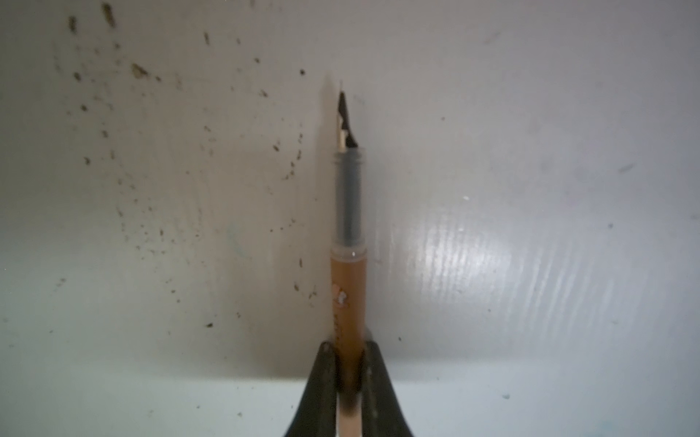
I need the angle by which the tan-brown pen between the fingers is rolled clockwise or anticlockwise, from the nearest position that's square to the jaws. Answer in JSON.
{"direction": "none", "degrees": 0}
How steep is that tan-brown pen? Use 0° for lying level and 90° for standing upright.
5 degrees.
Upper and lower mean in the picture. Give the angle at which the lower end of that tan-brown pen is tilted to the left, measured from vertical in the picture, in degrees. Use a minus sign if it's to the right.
-1
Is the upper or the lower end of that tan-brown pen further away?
Lower.
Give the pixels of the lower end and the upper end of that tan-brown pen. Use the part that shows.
(350, 436) and (346, 91)
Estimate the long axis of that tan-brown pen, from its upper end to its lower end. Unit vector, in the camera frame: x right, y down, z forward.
(0.01, 0.97, 0.23)
